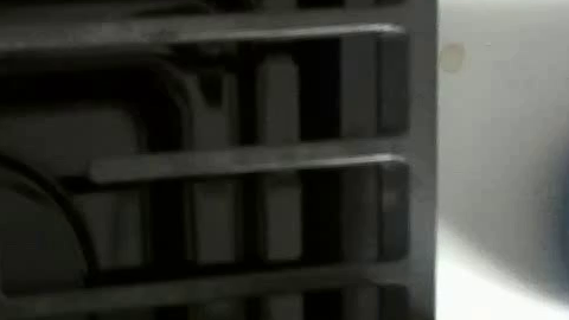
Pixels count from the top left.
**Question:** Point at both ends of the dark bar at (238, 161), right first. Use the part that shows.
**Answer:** (405, 149) and (90, 172)

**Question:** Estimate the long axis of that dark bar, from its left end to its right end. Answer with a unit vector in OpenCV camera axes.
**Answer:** [0.83, -0.02, 0.55]

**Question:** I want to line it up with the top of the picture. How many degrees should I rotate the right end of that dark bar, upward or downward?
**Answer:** turn it 4° downward

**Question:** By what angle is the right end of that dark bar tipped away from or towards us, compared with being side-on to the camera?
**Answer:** 32° away from us

